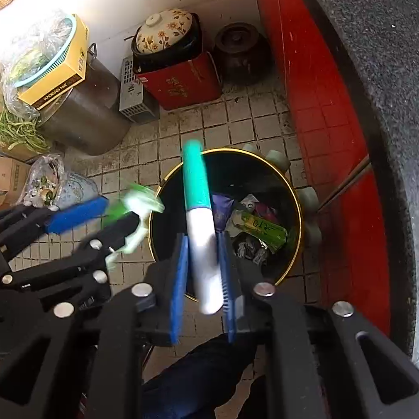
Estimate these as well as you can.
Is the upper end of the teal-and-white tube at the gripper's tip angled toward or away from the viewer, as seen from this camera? away from the viewer
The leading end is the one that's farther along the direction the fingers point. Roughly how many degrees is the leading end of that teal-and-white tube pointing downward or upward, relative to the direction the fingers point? 44° upward
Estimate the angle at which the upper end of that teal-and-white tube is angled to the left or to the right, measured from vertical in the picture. 6° to the left
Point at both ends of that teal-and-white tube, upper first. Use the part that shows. (193, 140) and (210, 314)
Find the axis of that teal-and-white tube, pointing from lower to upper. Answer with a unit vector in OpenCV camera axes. (-0.10, -0.90, 0.41)
